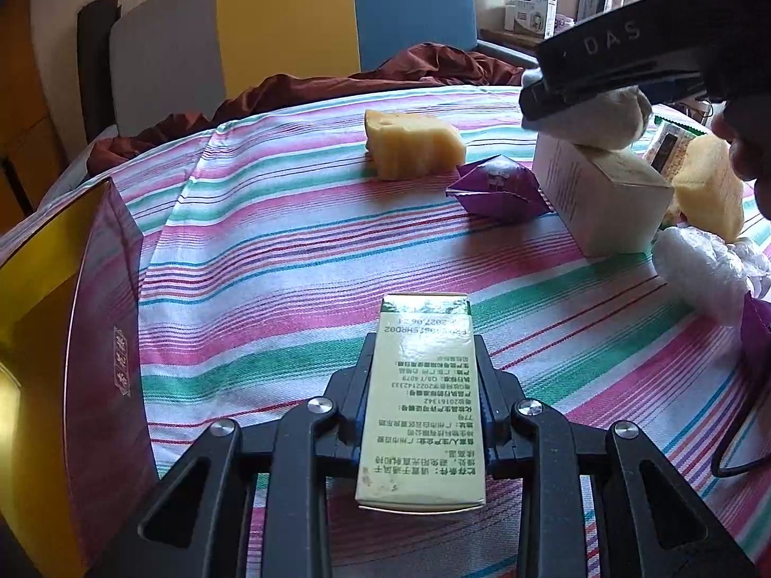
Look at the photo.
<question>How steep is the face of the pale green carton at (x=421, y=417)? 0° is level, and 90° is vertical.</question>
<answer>8 degrees.</answer>
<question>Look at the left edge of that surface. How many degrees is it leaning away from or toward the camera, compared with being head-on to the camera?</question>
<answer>0 degrees.</answer>
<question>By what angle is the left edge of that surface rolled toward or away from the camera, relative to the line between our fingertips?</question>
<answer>0 degrees.</answer>
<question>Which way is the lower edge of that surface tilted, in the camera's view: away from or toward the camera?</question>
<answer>Toward.</answer>
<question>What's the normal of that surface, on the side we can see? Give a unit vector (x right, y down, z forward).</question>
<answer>(-0.06, -0.74, -0.67)</answer>
